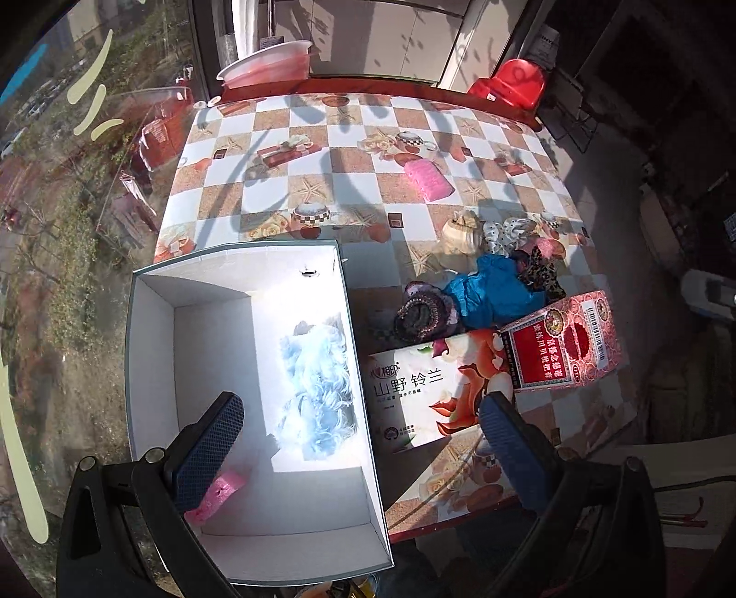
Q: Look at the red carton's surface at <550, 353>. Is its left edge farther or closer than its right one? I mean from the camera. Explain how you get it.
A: Normal (right, down, forward): x=-0.97, y=0.14, z=-0.21
Result: Farther
